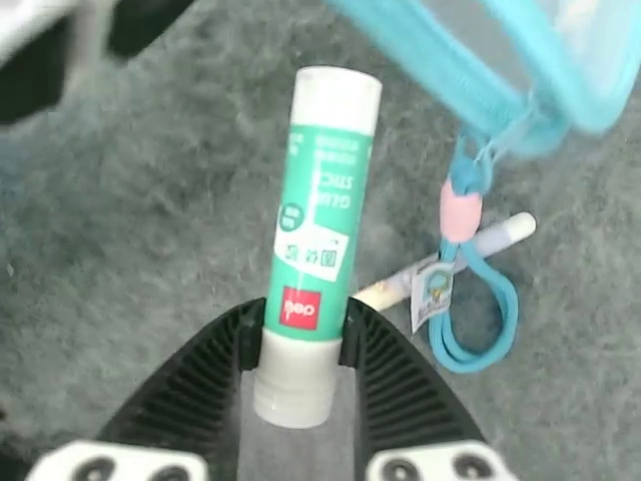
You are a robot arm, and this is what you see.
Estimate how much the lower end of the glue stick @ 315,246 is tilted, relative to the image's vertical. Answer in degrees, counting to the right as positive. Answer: -9
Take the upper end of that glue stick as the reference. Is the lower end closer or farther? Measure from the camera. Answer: farther
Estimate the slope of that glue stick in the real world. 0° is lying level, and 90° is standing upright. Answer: 4°
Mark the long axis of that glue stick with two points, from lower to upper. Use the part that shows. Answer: 285,427 and 344,68
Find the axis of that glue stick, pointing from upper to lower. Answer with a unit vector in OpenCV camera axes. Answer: (-0.16, 0.98, 0.12)
